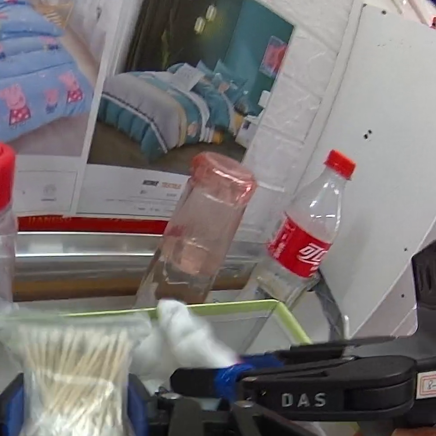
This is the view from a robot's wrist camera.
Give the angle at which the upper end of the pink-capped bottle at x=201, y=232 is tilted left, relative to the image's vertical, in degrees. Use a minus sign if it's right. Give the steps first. Ends: upper x=233, y=159; lower x=165, y=304
Result: -25
